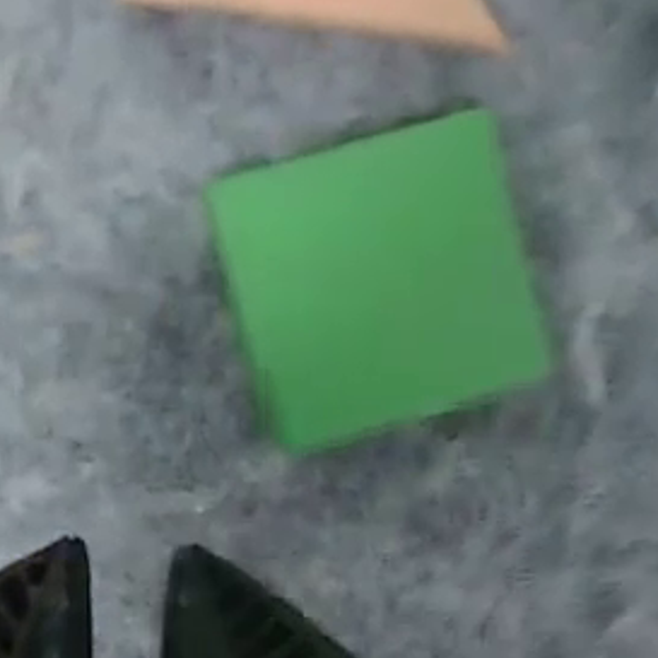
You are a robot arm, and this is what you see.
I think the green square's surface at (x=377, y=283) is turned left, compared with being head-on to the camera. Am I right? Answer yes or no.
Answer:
no
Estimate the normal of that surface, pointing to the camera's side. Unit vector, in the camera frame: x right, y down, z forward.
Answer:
[0.19, 0.03, -0.98]
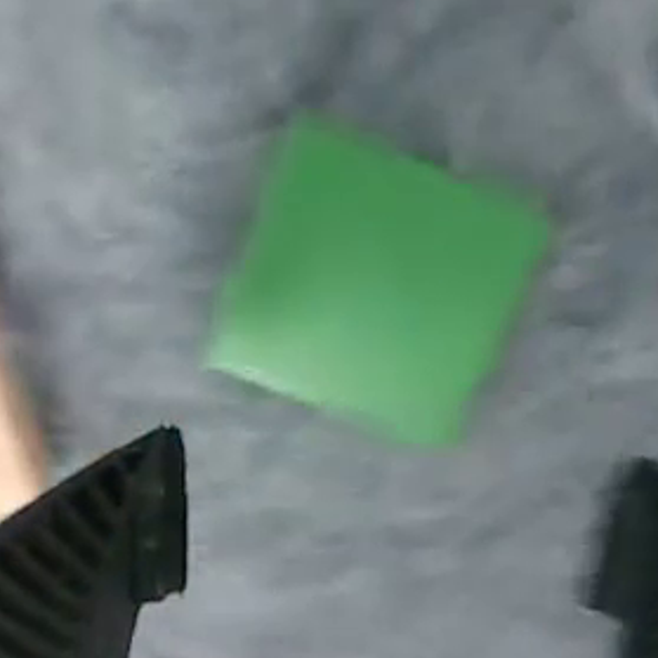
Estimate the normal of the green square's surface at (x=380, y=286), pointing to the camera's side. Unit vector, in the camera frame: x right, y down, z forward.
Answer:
[-0.03, 0.21, -0.98]
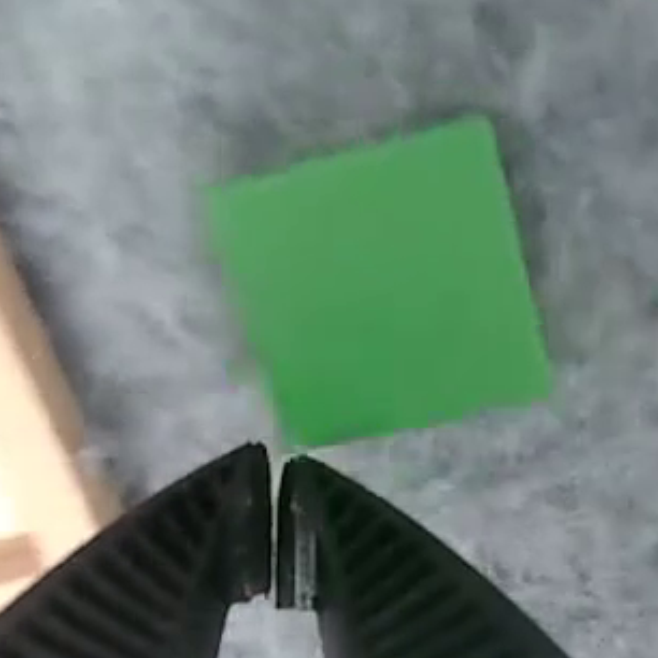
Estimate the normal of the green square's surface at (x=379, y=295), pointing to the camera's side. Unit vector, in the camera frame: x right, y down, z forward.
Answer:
[-0.09, 0.33, -0.94]
